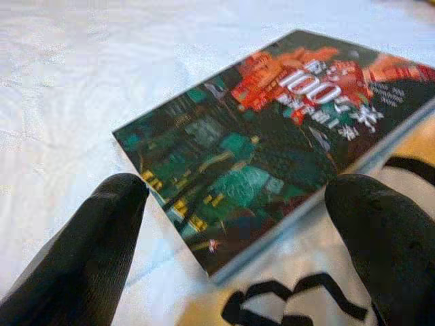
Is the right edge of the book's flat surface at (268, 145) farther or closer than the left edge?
closer
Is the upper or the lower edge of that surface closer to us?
lower
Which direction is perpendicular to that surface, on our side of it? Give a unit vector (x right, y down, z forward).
x=-0.23, y=-0.65, z=-0.72
